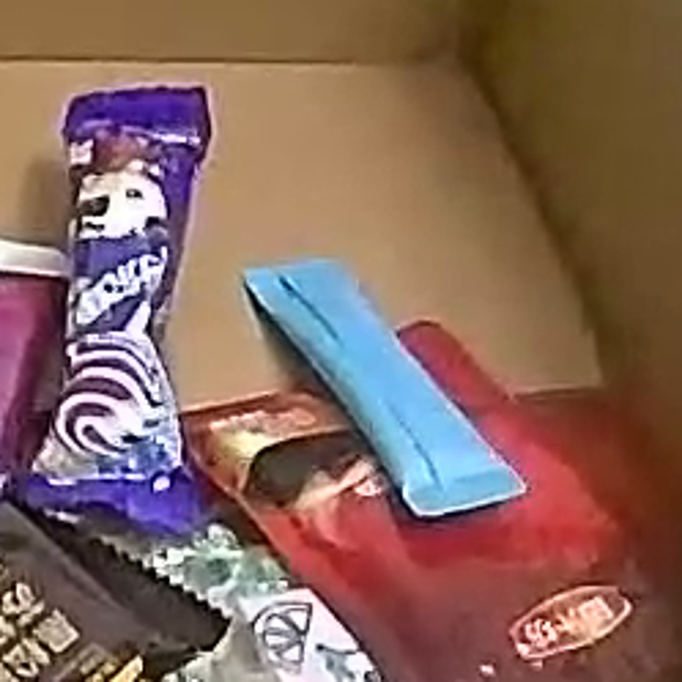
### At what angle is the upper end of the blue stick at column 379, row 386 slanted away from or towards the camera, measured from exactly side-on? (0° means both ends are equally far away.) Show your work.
Ends: upper column 266, row 252; lower column 489, row 522
Axis, lower to upper (right, down, forward): x=-0.39, y=-0.46, z=0.80
Result: 52 degrees away from the camera

